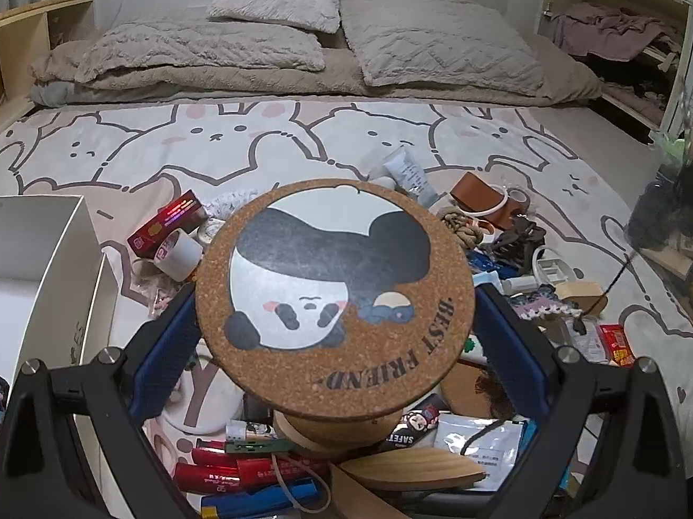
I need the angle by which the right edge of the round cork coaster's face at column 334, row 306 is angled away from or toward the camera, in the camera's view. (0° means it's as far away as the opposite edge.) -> away by 2 deg
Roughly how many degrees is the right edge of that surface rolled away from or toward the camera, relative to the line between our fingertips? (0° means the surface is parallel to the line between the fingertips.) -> away by 1 deg
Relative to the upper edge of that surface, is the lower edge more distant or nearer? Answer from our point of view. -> nearer
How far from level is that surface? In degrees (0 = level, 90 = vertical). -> 7 deg
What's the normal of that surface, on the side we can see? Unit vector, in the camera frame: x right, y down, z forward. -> (0.05, -0.58, -0.81)
